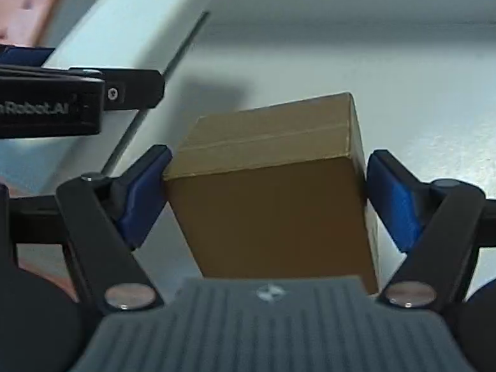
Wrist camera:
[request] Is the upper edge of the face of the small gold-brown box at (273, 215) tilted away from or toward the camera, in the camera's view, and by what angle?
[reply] toward by 40 degrees
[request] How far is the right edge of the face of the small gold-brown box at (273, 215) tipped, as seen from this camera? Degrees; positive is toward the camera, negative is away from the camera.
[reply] 6
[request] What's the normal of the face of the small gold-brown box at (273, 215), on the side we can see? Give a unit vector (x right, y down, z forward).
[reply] (-0.13, 0.59, -0.80)
